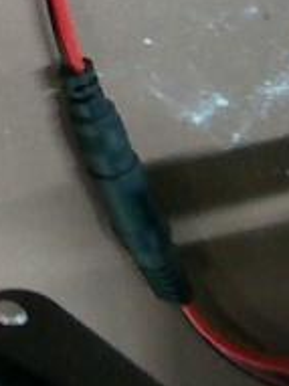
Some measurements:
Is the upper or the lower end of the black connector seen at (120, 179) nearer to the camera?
Upper
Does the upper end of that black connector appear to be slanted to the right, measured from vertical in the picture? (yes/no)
No
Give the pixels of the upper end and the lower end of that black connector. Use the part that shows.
(69, 67) and (177, 306)
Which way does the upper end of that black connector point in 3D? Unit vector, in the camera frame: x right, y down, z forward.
(-0.29, -0.77, -0.58)
